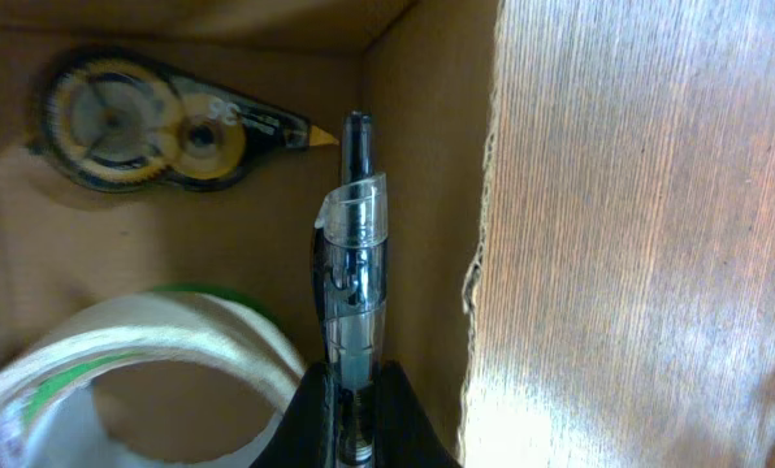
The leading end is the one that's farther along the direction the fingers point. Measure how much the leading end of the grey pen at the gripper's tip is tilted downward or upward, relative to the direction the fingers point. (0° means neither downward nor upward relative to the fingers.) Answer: 72° upward
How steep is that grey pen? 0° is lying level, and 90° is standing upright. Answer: 4°
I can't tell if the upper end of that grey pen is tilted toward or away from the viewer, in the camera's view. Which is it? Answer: toward the viewer
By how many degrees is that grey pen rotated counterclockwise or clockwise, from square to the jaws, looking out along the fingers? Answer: 1° clockwise
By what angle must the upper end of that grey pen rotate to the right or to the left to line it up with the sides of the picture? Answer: turn it 2° to the left
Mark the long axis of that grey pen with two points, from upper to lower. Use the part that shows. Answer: (358, 112) and (349, 466)
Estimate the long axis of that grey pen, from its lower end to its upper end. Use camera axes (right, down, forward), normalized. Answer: (0.04, -0.99, -0.14)
